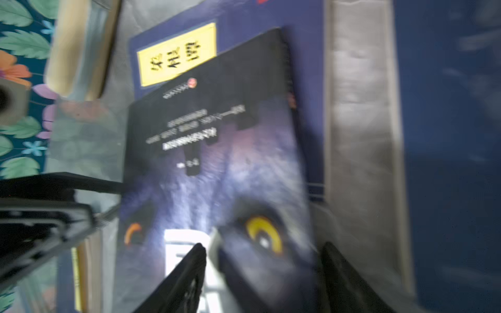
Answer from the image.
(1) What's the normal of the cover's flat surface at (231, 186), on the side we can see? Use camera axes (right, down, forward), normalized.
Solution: (-0.49, -0.09, -0.87)
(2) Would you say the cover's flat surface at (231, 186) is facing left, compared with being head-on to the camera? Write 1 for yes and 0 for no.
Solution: 1
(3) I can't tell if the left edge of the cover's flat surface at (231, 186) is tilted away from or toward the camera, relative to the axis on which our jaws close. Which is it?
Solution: away from the camera
